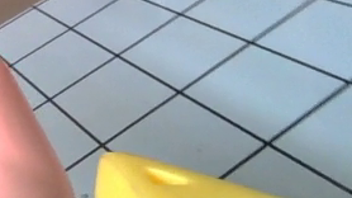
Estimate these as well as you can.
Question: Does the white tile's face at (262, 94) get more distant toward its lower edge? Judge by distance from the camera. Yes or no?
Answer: No.

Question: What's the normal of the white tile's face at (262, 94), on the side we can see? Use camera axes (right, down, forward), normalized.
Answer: (-0.16, -0.73, -0.67)

